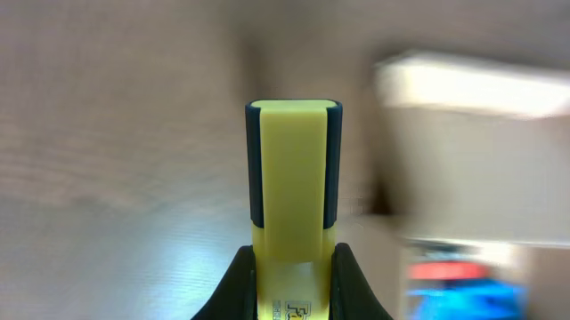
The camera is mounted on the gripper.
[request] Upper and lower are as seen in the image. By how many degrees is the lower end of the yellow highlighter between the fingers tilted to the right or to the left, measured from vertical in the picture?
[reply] 2° to the right.
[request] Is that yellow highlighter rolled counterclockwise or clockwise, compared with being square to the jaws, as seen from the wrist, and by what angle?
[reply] 3° counterclockwise.
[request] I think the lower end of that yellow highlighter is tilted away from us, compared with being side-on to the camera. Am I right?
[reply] Yes.
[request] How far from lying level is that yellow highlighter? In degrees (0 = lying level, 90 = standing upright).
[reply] 10°.
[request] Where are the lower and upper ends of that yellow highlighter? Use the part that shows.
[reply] 299,319 and 291,99
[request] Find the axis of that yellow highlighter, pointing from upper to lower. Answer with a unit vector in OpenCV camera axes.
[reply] (0.04, 0.98, 0.20)
